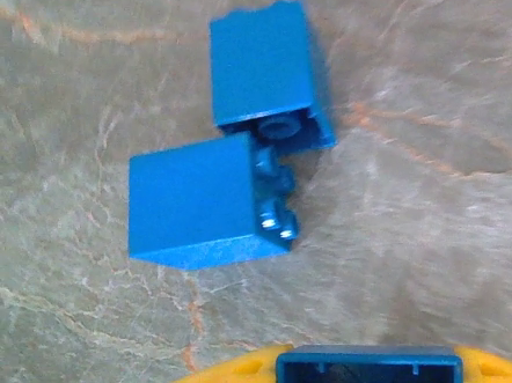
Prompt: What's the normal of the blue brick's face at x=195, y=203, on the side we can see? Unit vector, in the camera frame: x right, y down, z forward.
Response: [-0.38, -0.27, -0.88]

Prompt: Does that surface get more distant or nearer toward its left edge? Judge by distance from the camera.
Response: more distant

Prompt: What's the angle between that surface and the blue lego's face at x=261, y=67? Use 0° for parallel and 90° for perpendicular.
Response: 1 degree

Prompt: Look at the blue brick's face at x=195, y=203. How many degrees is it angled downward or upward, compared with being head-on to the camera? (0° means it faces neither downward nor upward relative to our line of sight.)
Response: up by 16 degrees

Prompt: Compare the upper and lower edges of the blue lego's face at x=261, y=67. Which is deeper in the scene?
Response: upper

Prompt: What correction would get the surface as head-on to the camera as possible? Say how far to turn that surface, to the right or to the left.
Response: turn it right by 25 degrees

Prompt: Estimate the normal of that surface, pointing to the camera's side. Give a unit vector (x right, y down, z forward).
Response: [-0.39, -0.28, -0.88]

